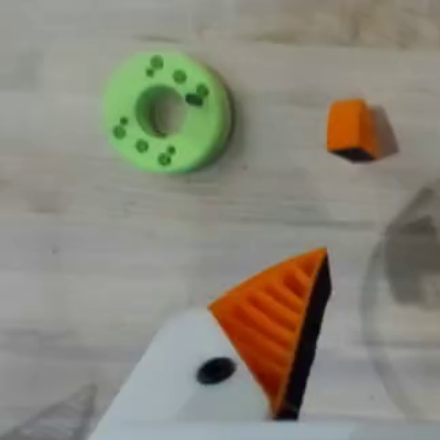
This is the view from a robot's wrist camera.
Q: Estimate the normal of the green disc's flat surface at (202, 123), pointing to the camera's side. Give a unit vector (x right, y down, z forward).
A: (-0.42, 0.04, -0.91)
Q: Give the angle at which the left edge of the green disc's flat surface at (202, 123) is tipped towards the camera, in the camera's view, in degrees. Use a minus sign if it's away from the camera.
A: -26
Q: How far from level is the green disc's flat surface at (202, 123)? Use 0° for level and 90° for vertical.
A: 1°
